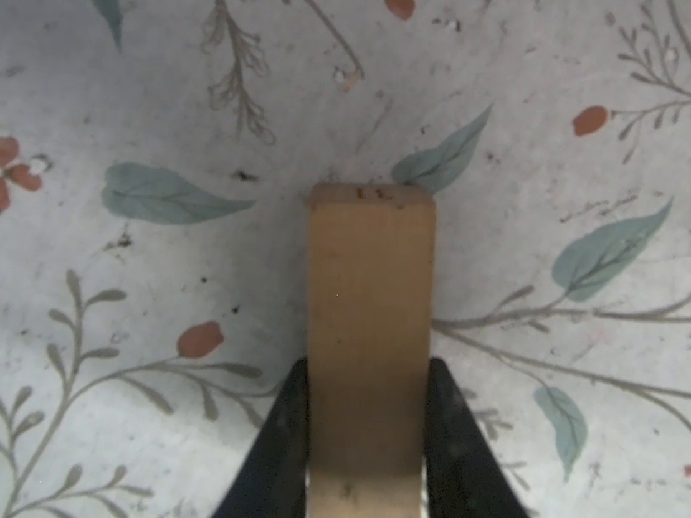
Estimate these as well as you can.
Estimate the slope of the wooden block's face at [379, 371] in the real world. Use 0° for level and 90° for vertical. 1 deg
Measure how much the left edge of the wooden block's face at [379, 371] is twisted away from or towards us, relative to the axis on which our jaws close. 2 deg towards
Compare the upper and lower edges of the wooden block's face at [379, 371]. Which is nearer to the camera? upper
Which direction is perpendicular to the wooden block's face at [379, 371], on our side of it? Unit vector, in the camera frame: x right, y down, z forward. x=0.00, y=0.39, z=-0.92
